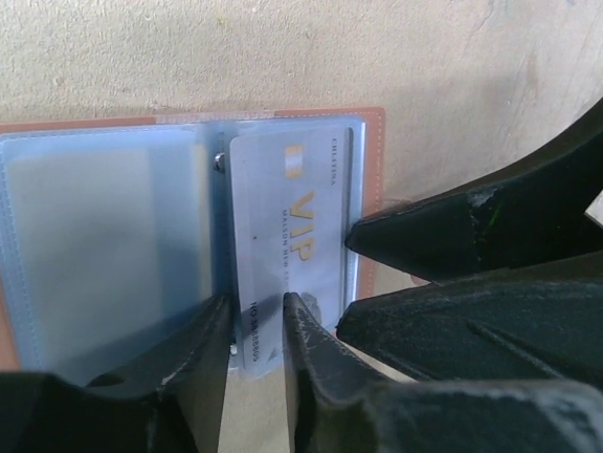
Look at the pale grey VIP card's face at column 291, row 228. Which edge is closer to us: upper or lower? The upper edge.
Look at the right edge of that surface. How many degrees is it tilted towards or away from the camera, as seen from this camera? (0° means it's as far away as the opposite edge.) Away from the camera by 41°.
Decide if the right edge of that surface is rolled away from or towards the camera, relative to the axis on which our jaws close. Away from the camera.
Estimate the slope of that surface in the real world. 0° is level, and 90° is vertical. 3°.
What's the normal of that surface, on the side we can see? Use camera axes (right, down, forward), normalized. [0.65, 0.23, -0.72]
